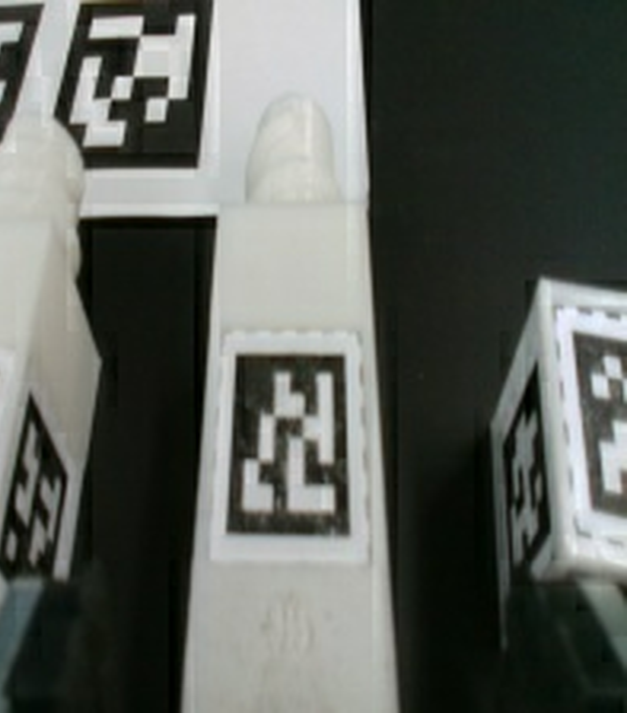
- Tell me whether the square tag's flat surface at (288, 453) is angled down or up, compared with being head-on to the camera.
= up
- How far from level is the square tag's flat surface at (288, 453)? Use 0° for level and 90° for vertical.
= 1 deg
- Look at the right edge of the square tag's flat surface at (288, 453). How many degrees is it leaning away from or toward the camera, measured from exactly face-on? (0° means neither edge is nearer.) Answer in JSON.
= {"direction": "toward", "degrees": 2}
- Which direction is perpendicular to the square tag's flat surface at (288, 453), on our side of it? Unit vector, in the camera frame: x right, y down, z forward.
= (0.01, -0.57, -0.82)
